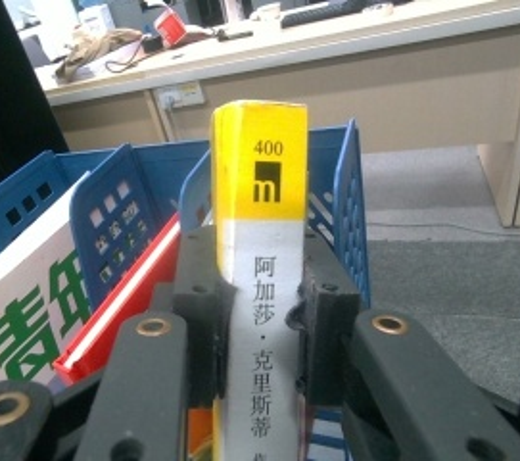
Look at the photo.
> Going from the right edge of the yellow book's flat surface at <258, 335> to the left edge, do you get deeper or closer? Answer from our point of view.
closer
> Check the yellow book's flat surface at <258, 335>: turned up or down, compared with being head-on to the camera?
down
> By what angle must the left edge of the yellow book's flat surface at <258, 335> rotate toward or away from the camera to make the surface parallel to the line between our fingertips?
turn it 3° away from the camera
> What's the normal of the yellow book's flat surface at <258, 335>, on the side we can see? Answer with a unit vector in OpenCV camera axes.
(0.18, 0.07, -0.98)
